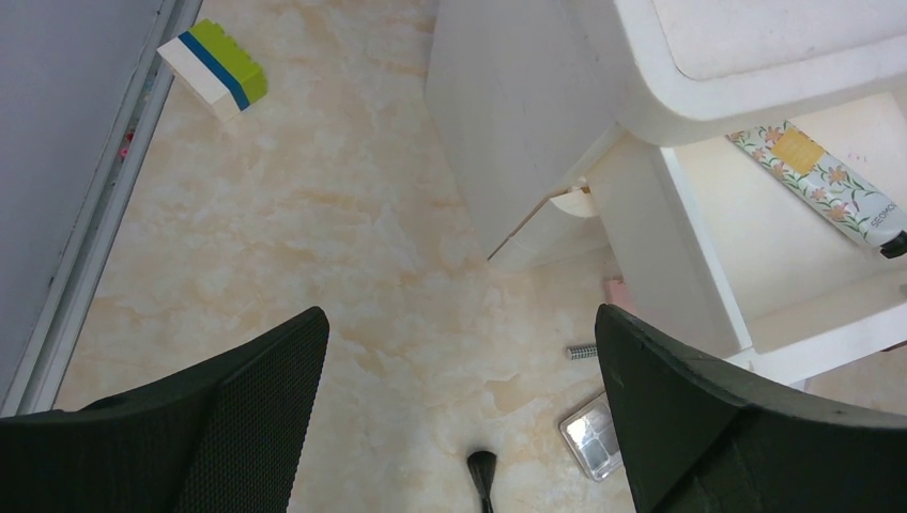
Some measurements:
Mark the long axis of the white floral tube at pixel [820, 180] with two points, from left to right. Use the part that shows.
[747, 117] and [906, 252]

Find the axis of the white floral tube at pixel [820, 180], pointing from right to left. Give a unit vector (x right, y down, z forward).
x=-0.66, y=-0.72, z=0.20

